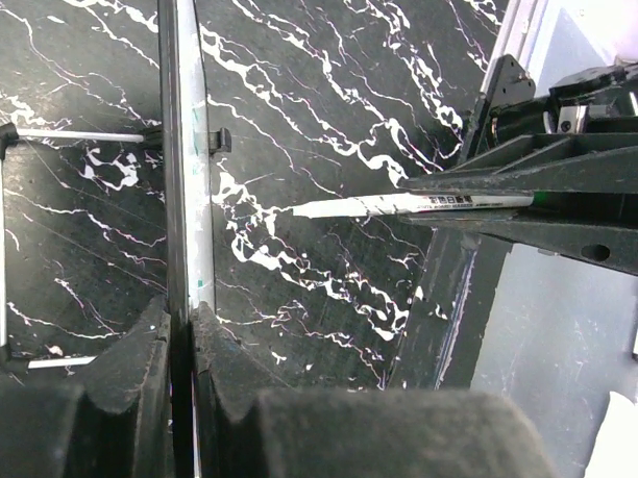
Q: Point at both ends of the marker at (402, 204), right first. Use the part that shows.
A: (534, 199) and (293, 209)
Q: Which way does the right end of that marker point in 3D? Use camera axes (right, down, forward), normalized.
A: x=0.98, y=-0.03, z=0.21
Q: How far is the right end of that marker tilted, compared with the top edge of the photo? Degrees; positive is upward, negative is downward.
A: 2
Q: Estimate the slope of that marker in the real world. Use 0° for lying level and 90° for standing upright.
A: 30°
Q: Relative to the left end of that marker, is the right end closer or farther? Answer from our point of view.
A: Farther
